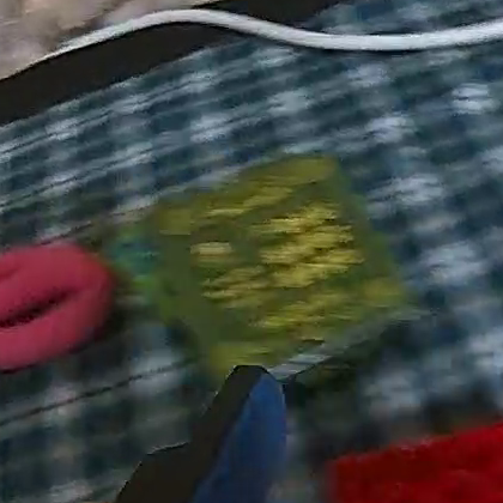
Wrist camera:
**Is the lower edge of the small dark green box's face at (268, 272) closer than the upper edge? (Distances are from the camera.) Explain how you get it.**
Normal (right, down, forward): (-0.07, -0.45, -0.89)
Result: Yes.

